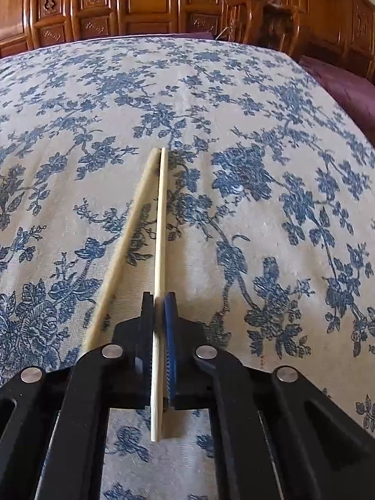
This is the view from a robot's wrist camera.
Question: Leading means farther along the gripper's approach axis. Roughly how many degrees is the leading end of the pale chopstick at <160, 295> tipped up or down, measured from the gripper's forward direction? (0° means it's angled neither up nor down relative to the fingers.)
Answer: up by 39°

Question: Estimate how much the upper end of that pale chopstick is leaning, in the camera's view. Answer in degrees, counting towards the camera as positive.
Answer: -33

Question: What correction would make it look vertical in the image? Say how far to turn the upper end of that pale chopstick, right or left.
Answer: turn it left by 1°

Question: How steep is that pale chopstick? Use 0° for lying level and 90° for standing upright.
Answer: 2°

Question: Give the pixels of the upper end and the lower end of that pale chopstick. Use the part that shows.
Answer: <162, 147> and <156, 441>

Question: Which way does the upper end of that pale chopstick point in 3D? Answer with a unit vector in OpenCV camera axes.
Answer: (-0.04, -0.84, 0.55)

